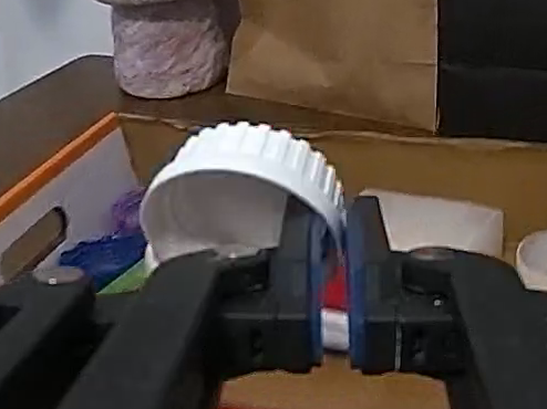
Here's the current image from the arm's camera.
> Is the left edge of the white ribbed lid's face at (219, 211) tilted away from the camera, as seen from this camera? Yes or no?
Yes.
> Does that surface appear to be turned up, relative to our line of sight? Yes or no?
No.
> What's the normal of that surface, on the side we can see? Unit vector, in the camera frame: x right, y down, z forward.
x=-0.31, y=0.56, z=-0.77
